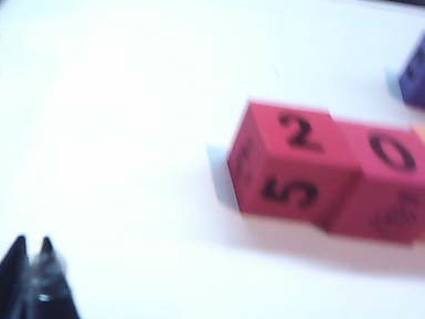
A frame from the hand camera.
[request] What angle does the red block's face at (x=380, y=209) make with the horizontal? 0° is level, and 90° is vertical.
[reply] 90°
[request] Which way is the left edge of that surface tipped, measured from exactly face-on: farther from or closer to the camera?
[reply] closer to the camera
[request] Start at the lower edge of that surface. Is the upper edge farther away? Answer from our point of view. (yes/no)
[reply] no
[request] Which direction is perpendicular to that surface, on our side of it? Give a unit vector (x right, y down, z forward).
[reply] [0.13, 0.69, -0.72]
